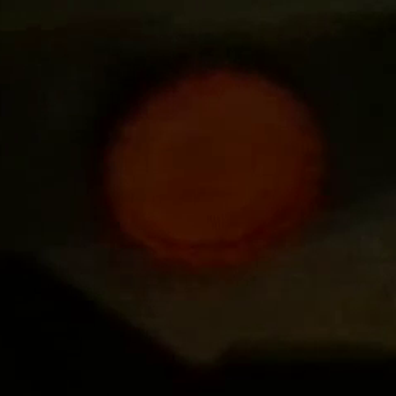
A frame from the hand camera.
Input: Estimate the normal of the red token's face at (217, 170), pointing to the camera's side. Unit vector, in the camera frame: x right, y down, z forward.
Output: [0.19, 0.49, -0.85]
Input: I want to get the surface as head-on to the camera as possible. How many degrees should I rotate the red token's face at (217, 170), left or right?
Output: Turn it 14° left
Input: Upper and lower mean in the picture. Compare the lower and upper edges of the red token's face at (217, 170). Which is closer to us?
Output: Upper
